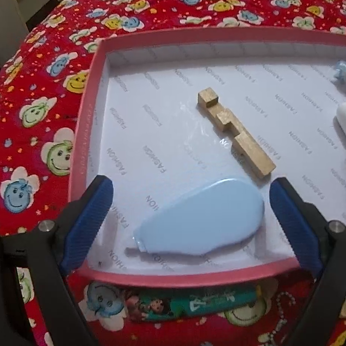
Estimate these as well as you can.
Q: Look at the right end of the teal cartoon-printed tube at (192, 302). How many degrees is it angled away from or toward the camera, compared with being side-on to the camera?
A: 0 deg
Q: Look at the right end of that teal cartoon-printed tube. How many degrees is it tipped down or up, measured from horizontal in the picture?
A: Up by 3 deg
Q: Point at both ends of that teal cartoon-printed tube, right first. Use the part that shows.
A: (261, 293) and (123, 299)
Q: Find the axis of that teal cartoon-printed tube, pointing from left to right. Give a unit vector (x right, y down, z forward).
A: x=1.00, y=-0.04, z=-0.06
